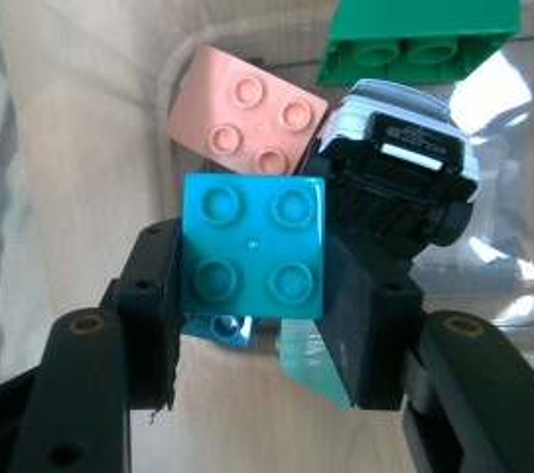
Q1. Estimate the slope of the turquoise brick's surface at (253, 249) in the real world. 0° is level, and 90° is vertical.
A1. 12°

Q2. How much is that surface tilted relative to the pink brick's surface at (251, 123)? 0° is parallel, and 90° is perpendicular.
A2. 13°

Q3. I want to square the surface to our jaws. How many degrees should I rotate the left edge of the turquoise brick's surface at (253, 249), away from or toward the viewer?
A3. turn it 6° toward the viewer

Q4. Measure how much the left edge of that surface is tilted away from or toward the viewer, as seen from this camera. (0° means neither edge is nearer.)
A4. 1° toward

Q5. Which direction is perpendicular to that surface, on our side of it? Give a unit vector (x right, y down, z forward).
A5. x=0.05, y=-0.02, z=-1.00

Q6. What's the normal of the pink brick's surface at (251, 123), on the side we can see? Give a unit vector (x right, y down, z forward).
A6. x=-0.07, y=0.18, z=-0.98

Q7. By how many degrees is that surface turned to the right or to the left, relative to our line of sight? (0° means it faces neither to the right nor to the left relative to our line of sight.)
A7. 6° left

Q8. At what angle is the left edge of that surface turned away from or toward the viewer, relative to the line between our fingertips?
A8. 12° away

